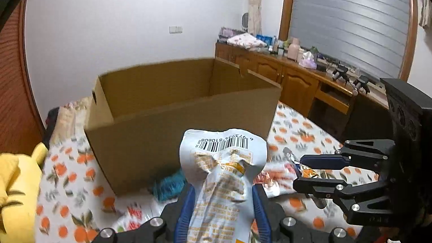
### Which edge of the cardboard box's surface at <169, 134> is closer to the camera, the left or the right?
The left edge

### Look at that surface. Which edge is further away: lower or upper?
The lower edge

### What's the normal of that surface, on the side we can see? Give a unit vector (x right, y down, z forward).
[0.52, 0.51, -0.68]

